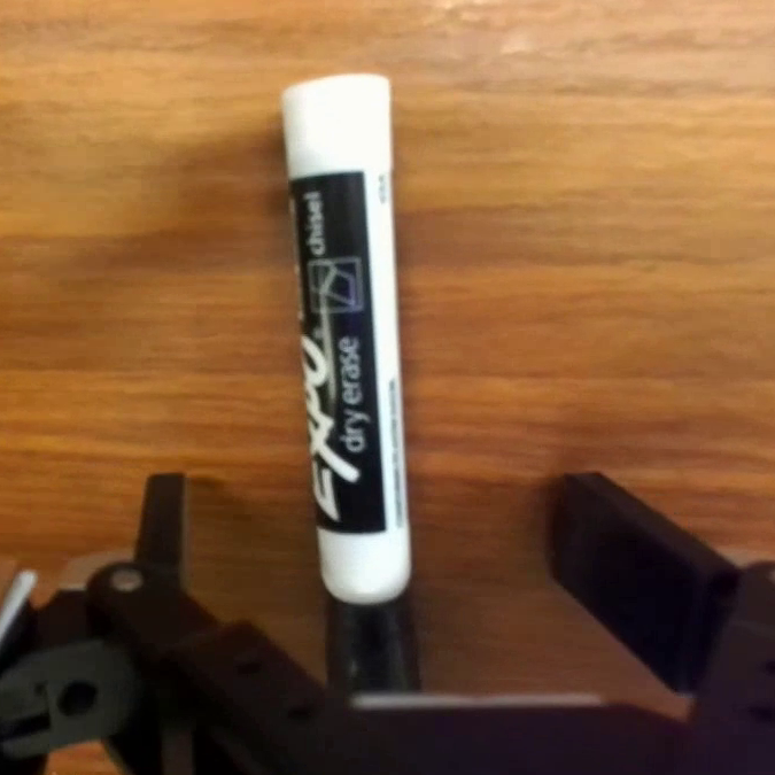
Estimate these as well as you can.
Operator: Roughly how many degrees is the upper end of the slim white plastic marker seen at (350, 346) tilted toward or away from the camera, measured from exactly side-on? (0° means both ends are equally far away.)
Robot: Toward by 13 degrees.
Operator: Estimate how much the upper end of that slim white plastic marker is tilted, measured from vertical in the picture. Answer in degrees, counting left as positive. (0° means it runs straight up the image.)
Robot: 3
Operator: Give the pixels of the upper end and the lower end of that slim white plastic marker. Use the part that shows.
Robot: (336, 75) and (364, 604)
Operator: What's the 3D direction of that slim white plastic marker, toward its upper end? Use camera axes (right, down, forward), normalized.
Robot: x=-0.04, y=-0.97, z=-0.25
